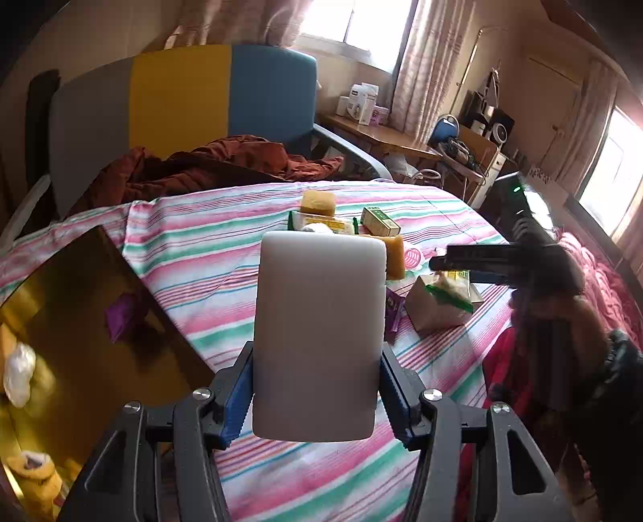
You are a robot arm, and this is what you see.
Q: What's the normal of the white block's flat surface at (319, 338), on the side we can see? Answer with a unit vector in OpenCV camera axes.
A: (0.06, -0.25, -0.97)
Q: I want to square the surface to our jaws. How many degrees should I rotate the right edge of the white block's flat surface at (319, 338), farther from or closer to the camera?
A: turn it closer to the camera by 2°
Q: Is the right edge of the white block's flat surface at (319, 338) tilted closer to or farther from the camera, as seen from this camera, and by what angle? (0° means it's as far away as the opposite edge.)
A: farther by 3°
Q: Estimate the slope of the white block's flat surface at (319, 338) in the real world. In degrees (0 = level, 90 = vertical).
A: 34°
